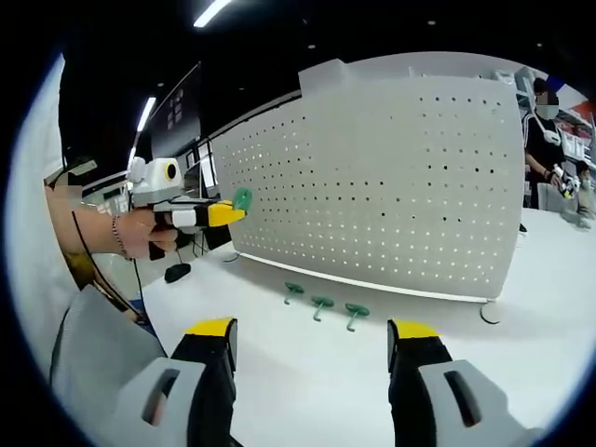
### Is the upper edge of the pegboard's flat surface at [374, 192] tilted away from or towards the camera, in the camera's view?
towards

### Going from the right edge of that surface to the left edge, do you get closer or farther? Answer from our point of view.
farther

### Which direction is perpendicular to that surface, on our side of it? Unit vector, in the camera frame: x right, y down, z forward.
(-0.59, 0.33, -0.73)

